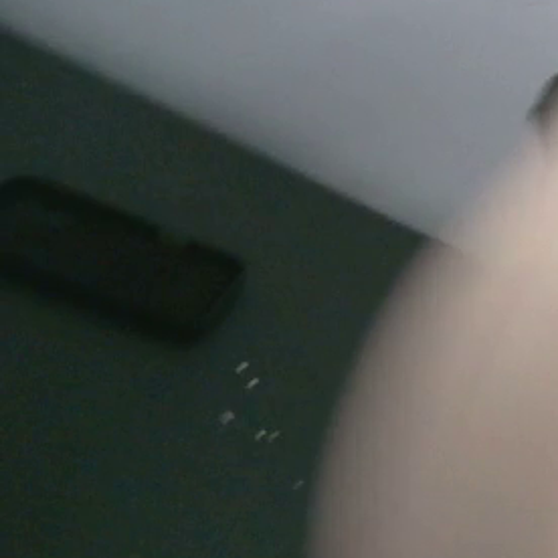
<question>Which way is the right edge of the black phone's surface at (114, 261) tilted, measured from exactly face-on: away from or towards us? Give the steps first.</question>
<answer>Normal (right, down, forward): (0.23, -0.73, -0.64)
Result: Away.</answer>
